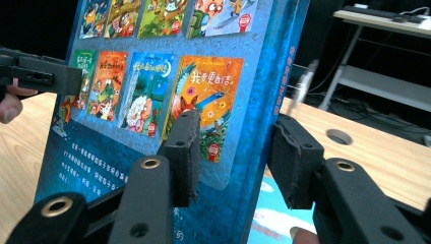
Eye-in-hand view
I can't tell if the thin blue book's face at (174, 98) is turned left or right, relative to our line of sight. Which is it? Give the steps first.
Normal (right, down, forward): [-0.52, -0.12, -0.85]
Result: left

